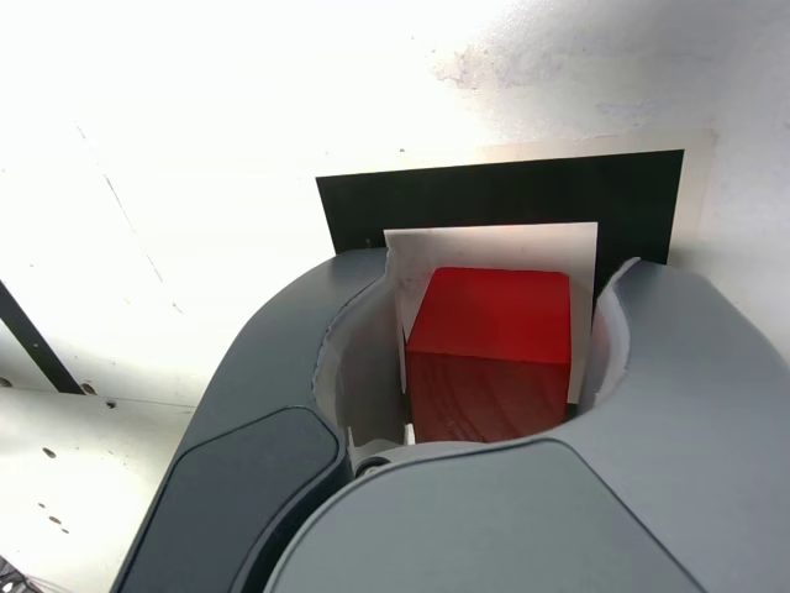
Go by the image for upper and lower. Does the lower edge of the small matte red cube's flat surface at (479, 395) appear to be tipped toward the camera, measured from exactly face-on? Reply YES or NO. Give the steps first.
Normal (right, down, forward): x=-0.27, y=0.43, z=-0.86
Result: NO
